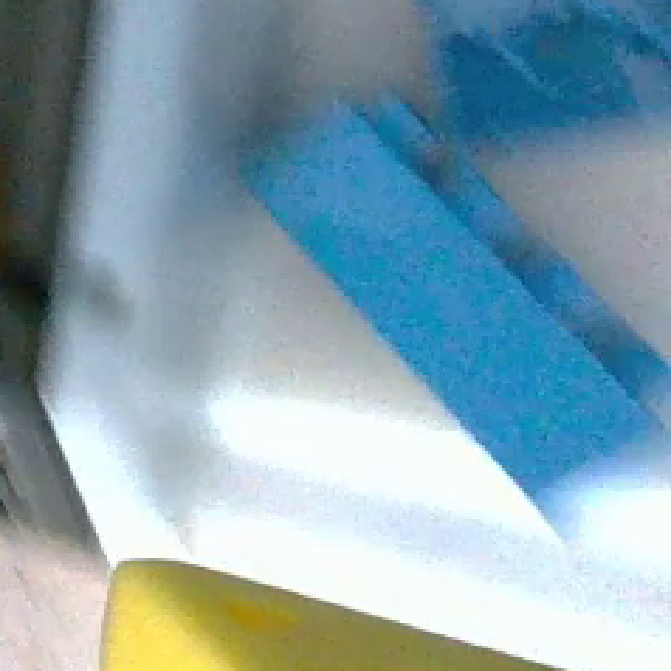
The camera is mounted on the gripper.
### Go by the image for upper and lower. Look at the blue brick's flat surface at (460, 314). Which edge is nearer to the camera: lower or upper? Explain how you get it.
Normal (right, down, forward): (-0.09, 0.19, -0.98)
Result: upper

